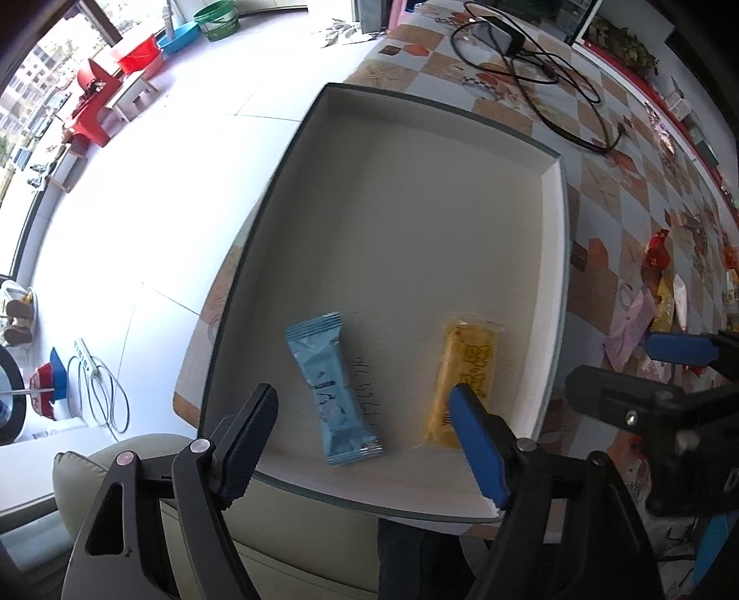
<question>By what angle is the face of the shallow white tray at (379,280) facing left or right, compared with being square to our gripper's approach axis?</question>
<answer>left by 1 deg</answer>
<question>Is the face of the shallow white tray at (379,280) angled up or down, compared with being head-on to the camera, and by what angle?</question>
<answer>up by 13 deg</answer>
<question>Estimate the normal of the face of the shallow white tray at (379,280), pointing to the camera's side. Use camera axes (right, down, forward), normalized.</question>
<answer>(0.02, -0.16, -0.99)</answer>
